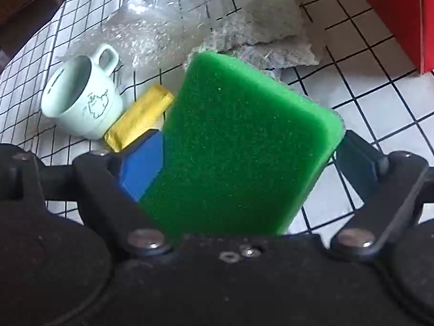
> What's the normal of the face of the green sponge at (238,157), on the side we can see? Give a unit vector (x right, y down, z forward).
(-0.46, 0.14, -0.88)
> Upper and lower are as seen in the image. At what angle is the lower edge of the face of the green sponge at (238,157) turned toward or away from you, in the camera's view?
away by 8°
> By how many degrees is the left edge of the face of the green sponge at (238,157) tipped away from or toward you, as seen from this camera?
away by 24°
